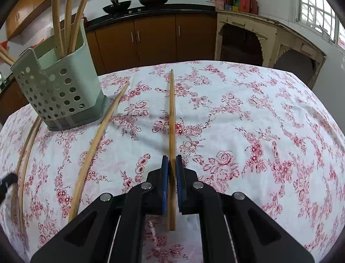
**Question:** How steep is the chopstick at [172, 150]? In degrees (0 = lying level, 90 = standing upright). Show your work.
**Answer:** Ends: upper [172, 69]; lower [172, 230]
Axis, lower to upper (right, down, forward): x=0.00, y=-0.78, z=0.63
Up: x=-0.03, y=-0.62, z=-0.79
Result: 1 deg

